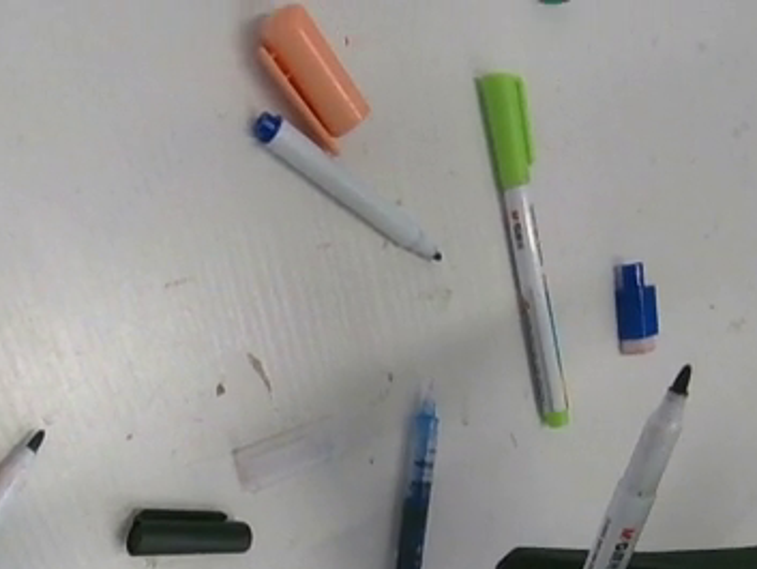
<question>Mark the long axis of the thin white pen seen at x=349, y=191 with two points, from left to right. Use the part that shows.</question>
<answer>x=256, y=121 and x=440, y=259</answer>
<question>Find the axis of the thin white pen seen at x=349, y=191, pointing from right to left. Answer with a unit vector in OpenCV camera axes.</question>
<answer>[-0.70, -0.47, -0.54]</answer>
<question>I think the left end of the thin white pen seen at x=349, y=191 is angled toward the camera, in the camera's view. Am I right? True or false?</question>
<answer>true</answer>
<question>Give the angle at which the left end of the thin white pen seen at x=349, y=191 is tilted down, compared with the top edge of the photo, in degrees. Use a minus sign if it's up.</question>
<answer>-37</answer>
